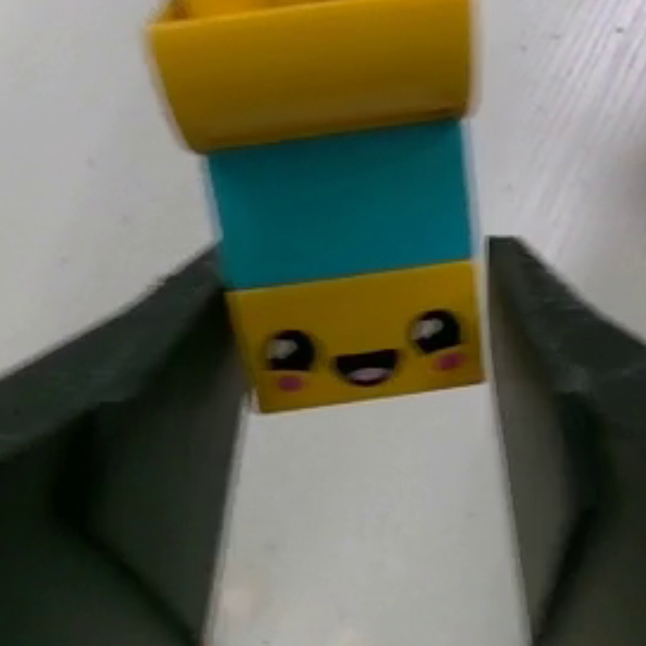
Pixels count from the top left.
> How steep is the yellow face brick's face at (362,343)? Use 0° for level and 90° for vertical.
48°
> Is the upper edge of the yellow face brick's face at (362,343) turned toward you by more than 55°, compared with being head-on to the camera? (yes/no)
no
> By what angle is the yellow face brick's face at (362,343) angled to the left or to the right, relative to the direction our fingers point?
4° right
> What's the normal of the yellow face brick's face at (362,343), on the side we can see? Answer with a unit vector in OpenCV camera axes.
(0.00, 0.66, -0.75)
